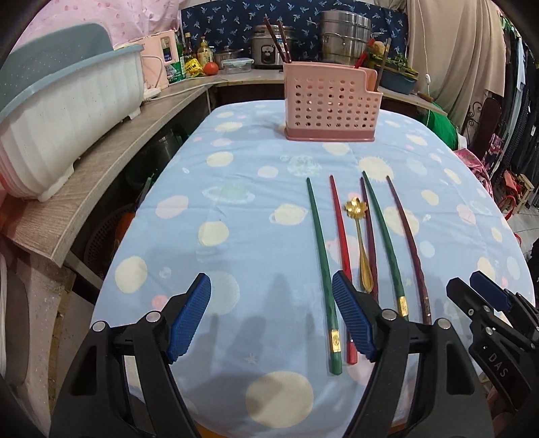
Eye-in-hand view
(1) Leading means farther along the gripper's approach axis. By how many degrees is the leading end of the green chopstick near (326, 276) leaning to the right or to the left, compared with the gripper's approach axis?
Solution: 0 degrees
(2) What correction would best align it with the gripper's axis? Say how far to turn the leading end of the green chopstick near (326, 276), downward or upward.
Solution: turn it 33 degrees down
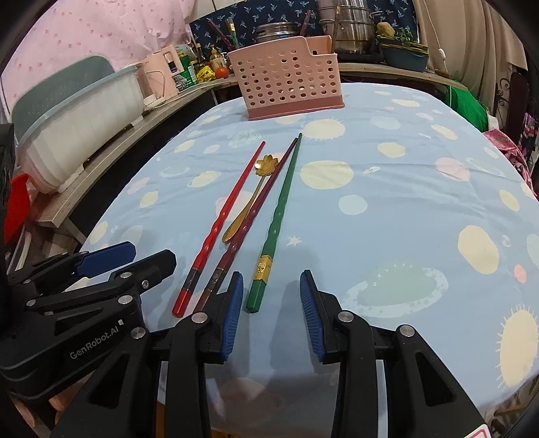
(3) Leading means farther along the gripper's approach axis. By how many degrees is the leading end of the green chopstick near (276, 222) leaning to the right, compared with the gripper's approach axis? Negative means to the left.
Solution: 16
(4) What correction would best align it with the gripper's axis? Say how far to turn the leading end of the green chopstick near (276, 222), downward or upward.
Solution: turn it 35 degrees down
